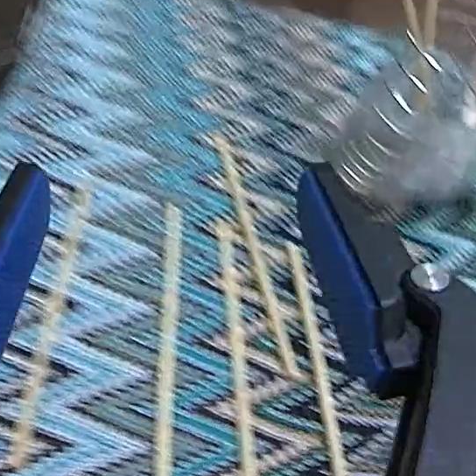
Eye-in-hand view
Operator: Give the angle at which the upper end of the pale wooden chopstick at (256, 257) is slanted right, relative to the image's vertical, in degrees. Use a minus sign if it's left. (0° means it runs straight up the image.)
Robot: -17
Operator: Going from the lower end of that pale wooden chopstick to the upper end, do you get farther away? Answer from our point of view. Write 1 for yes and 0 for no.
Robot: 1
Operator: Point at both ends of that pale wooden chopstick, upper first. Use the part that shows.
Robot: (218, 133) and (293, 380)
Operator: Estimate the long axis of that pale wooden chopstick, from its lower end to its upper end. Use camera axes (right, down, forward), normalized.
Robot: x=-0.24, y=-0.84, z=0.48
